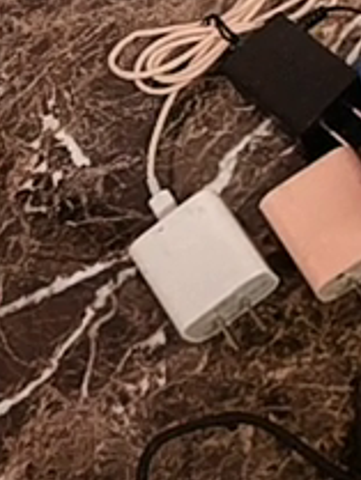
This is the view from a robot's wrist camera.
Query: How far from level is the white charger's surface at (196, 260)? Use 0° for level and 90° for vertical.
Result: 2°
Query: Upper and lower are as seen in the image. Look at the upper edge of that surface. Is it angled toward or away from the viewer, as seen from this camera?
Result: away
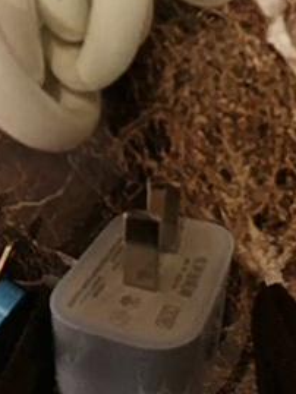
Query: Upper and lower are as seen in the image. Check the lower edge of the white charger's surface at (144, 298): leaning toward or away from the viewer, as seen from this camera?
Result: toward
